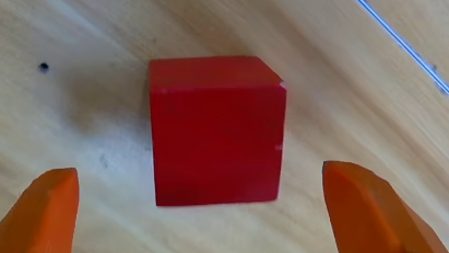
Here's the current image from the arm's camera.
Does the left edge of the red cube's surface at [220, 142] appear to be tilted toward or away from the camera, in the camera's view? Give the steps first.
Normal (right, down, forward): [0.15, 0.36, -0.92]
Result: Toward.
